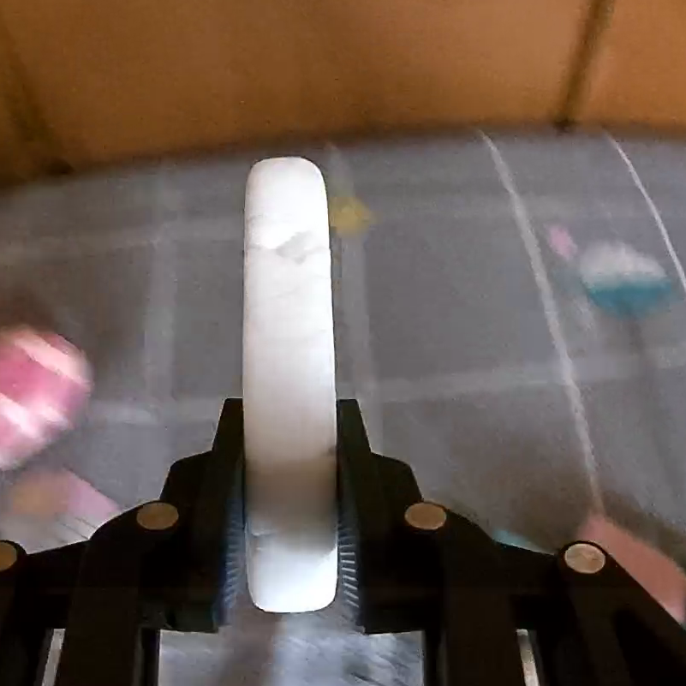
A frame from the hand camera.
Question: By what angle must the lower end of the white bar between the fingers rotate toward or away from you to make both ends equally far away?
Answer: turn it 9 deg away from me

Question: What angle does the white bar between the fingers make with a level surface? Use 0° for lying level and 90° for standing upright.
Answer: 15 deg

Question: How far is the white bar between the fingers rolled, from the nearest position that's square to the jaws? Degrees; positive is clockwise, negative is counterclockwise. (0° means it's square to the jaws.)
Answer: 0

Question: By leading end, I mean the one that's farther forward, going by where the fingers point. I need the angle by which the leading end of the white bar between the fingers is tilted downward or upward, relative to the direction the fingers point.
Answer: 55 deg upward

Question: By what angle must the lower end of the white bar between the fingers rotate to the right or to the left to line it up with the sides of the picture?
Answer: 0 deg

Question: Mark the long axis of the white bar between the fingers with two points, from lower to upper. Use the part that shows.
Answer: (290, 612) and (289, 157)

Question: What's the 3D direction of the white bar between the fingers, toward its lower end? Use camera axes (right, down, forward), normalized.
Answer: (0.03, 0.98, -0.21)

